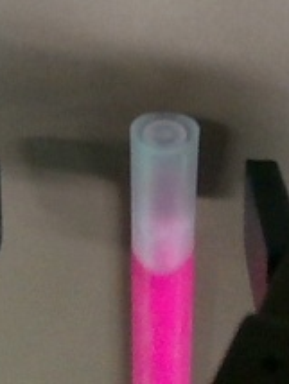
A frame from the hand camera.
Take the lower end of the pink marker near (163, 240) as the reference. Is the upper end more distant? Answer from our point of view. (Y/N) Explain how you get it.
Ends: upper (163, 114); lower (164, 383)
Axis, lower to upper (right, down, forward): [-0.01, -0.79, -0.61]
Result: N
